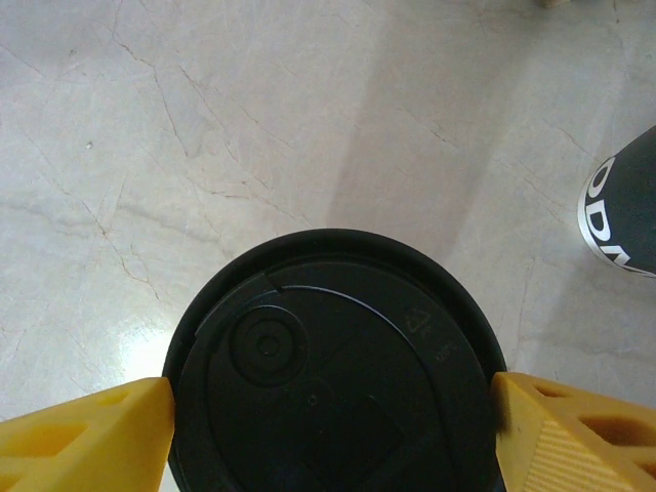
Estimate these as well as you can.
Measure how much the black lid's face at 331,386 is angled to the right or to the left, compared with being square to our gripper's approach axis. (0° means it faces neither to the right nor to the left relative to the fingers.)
4° left
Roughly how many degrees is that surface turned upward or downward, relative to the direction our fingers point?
32° up
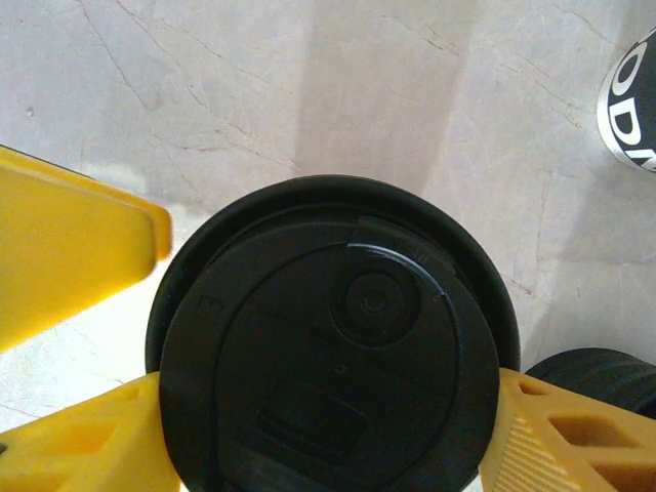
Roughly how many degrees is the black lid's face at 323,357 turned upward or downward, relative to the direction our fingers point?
22° up
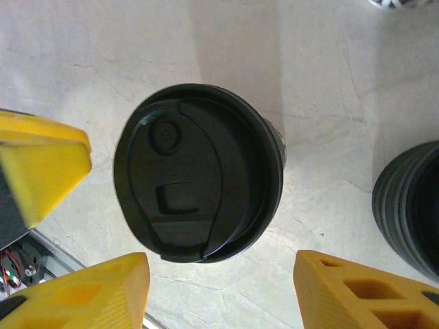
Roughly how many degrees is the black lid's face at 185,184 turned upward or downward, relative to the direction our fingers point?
20° up
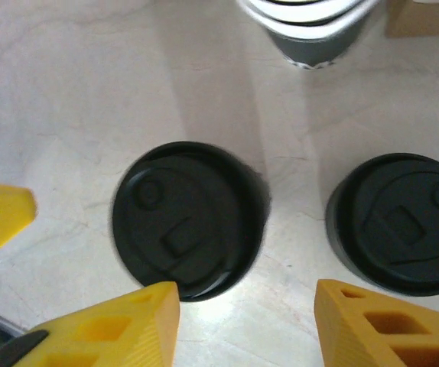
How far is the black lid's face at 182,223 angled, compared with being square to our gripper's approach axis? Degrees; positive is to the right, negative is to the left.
-14
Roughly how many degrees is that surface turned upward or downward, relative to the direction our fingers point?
26° up
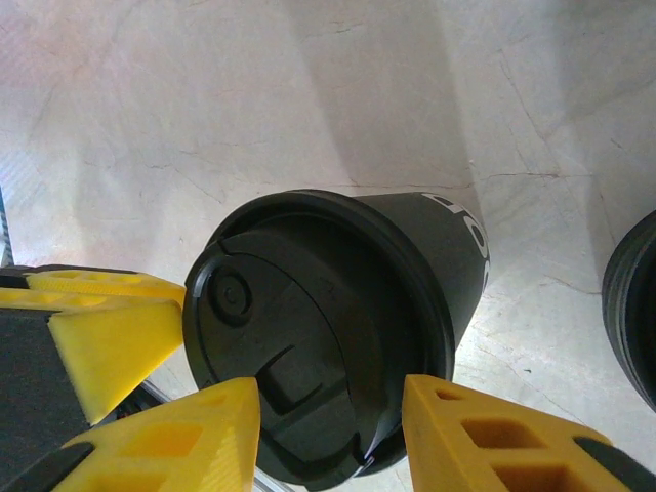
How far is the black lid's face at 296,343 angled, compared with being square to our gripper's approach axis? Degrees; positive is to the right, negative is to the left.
-34
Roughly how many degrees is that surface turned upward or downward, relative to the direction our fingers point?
17° up
